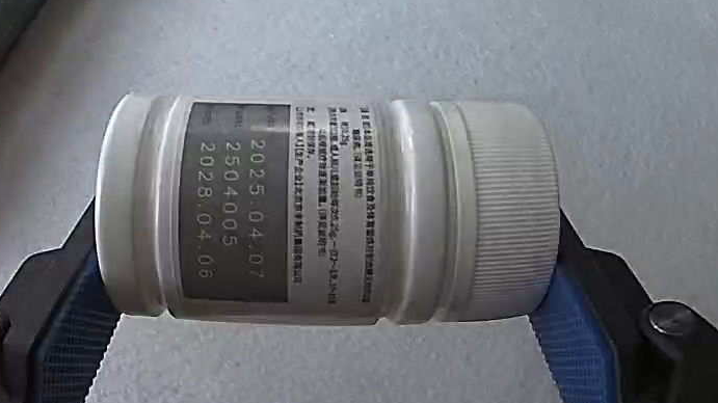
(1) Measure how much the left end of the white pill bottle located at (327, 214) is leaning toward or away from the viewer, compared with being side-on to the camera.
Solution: Toward by 4 degrees
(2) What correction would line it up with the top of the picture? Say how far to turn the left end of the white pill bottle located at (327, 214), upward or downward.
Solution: Turn it down by 1 degree
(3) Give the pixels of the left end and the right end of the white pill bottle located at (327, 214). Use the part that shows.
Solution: (95, 203) and (559, 209)
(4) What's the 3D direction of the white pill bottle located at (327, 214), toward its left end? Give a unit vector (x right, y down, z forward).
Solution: x=-0.99, y=-0.01, z=-0.10
